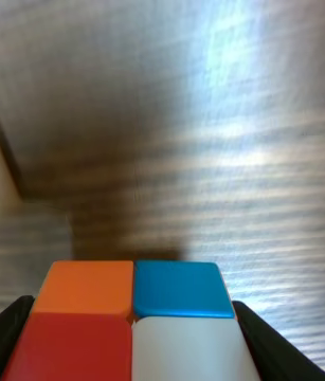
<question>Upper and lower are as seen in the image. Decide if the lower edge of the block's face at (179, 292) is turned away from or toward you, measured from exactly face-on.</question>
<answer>Toward me.</answer>
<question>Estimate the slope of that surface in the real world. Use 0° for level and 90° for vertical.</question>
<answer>82 degrees.</answer>
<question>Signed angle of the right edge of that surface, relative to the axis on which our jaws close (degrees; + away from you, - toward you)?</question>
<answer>1</answer>
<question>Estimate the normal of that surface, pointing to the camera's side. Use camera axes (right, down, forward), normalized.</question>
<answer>[0.06, -0.93, -0.37]</answer>
